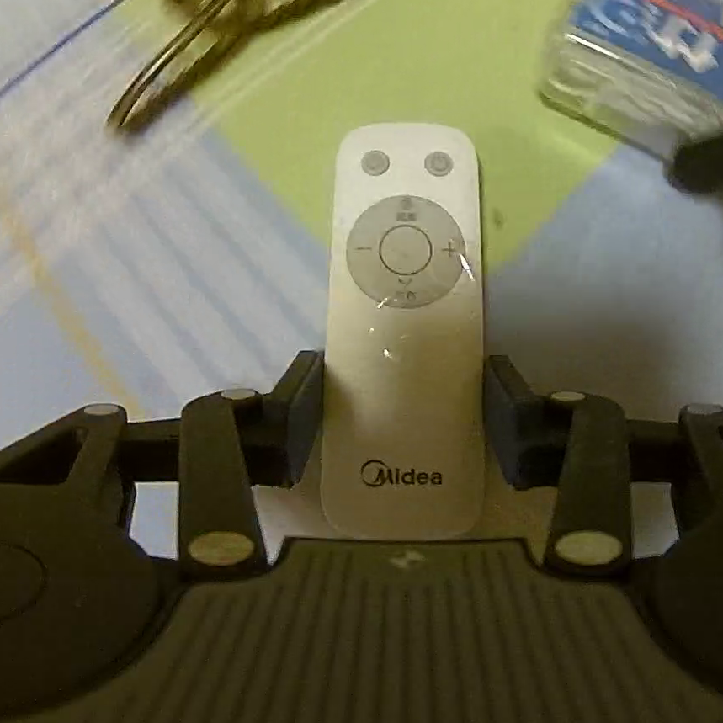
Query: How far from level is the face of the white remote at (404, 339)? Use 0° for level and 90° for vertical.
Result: 1 degree
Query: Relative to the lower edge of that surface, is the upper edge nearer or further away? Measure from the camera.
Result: further away
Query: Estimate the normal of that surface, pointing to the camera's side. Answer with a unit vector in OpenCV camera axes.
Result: [-0.05, -0.12, -0.99]
